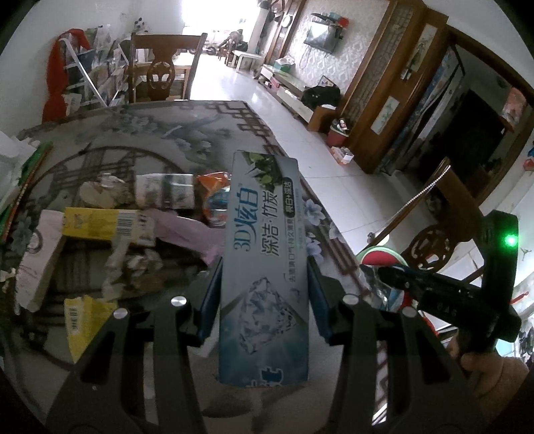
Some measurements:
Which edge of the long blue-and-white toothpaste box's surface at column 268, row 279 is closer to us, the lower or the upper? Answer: Lower
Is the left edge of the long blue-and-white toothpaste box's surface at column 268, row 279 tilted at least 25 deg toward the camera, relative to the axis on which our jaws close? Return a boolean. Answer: False
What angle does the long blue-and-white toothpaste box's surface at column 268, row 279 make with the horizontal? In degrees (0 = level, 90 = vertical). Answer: 10 deg
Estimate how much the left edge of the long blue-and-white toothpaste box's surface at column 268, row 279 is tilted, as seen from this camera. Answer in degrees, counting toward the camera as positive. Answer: 16
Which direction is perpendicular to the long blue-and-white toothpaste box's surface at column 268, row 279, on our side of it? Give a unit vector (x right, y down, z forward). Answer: [0.26, -0.46, -0.85]
